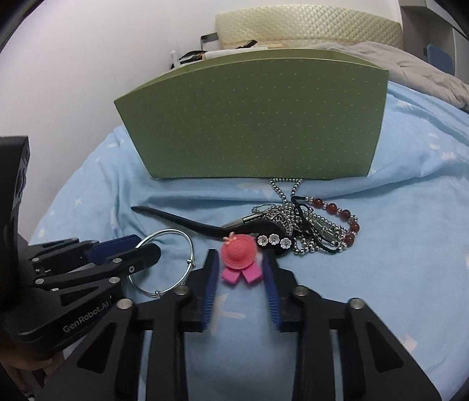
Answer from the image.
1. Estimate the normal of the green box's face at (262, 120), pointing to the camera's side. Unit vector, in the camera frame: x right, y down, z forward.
x=-0.25, y=0.70, z=-0.67
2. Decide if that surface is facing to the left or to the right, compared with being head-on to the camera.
To the left
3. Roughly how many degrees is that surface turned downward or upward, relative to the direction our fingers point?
33° downward
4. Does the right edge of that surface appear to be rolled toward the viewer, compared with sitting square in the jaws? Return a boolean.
True
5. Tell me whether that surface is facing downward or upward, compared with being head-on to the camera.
Downward
